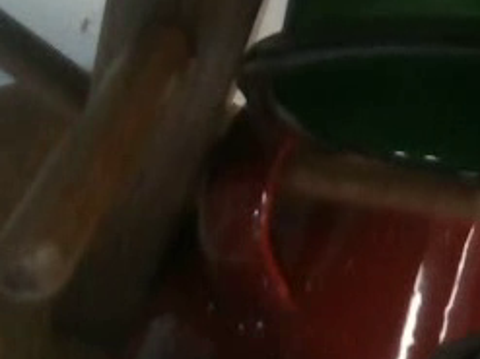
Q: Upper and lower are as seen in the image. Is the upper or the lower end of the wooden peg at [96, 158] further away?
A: upper
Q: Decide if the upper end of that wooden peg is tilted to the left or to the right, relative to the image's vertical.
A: right
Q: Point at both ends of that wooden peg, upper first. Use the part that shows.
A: [176, 29] and [11, 297]
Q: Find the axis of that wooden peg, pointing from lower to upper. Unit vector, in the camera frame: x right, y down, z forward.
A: [0.19, -0.52, 0.83]
